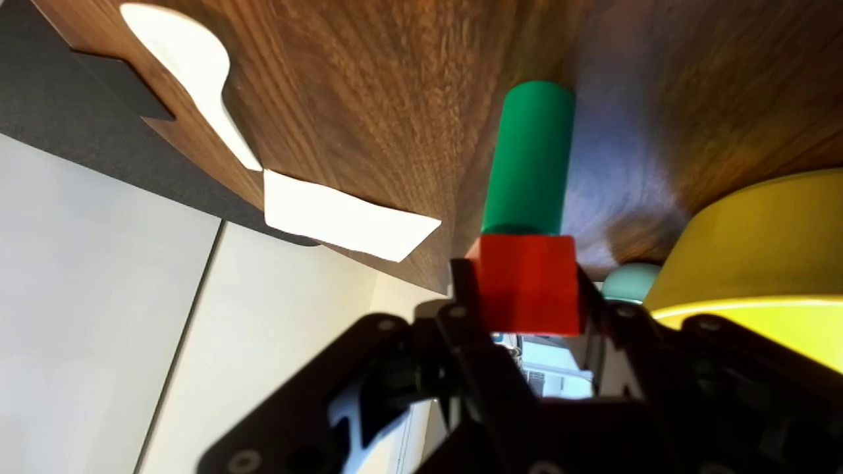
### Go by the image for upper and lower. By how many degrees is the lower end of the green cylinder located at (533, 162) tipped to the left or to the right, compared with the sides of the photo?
To the left by 6 degrees.

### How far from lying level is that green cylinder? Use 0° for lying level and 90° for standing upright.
87 degrees.

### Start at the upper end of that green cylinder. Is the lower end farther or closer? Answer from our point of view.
Closer.

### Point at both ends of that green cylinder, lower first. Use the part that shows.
(524, 239) and (541, 81)

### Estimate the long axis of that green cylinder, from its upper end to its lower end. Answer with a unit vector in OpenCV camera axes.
[-0.18, 0.91, -0.38]

